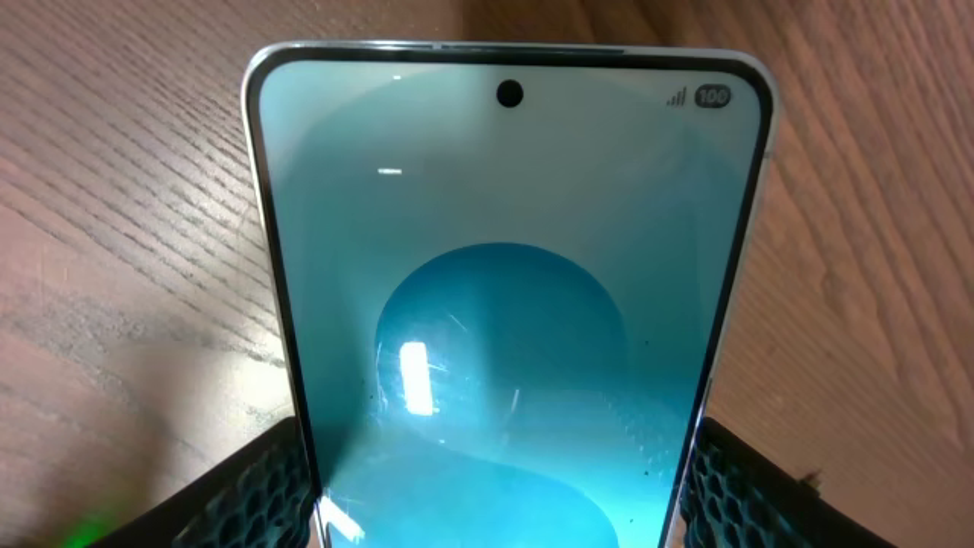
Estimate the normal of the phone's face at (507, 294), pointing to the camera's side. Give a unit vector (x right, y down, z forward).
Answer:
x=-0.03, y=0.39, z=-0.92
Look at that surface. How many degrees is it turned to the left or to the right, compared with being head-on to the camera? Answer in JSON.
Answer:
{"direction": "none", "degrees": 0}
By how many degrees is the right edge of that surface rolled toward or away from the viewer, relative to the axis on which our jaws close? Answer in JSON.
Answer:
{"direction": "toward", "degrees": 1}
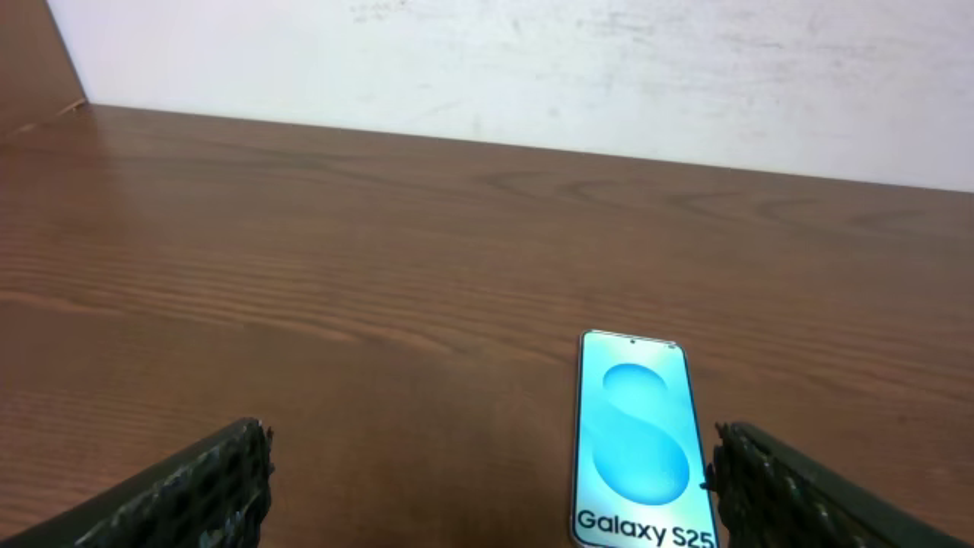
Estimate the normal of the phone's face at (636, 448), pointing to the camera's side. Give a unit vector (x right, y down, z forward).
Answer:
x=0.06, y=-0.80, z=-0.60
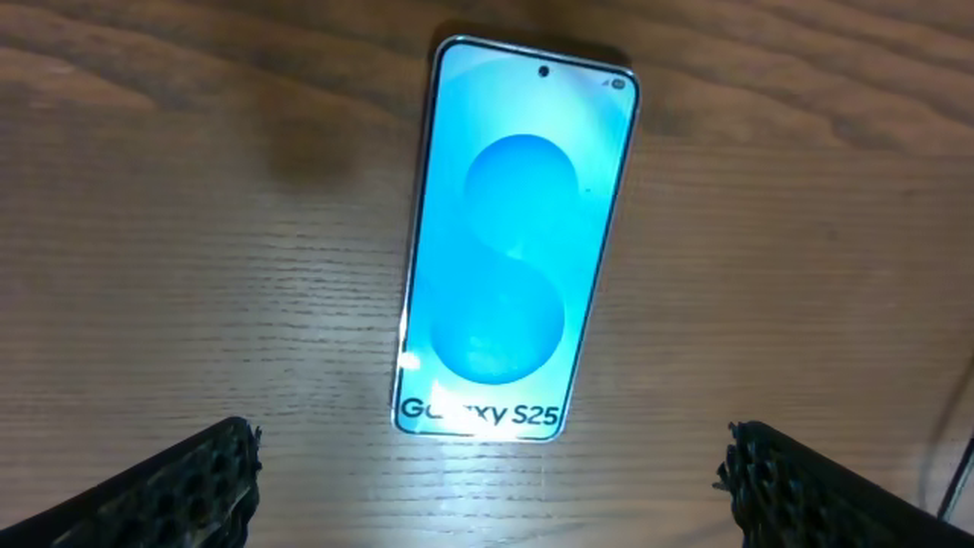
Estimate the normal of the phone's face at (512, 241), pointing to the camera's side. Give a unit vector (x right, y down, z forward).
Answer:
x=0.14, y=0.32, z=-0.94
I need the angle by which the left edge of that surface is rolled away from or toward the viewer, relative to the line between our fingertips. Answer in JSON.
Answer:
{"direction": "toward", "degrees": 9}
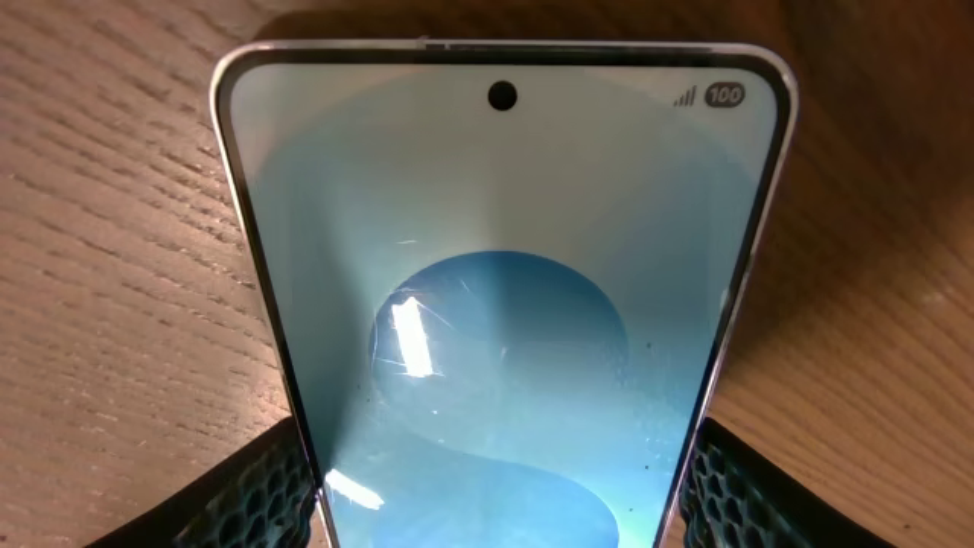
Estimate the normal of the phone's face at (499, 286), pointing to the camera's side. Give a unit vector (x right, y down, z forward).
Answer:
x=-0.03, y=0.48, z=-0.88
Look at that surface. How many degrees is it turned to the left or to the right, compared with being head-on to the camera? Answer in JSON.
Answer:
{"direction": "none", "degrees": 0}
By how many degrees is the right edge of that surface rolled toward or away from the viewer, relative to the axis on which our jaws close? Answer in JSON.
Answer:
{"direction": "toward", "degrees": 1}
